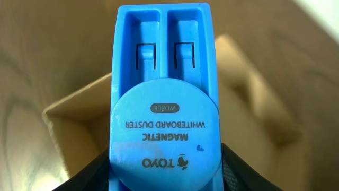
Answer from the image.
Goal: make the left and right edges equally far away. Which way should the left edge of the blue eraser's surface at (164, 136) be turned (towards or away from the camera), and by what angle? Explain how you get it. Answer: Normal (right, down, forward): (-0.01, -0.18, -0.98)
Result: Turn it 2° towards the camera.
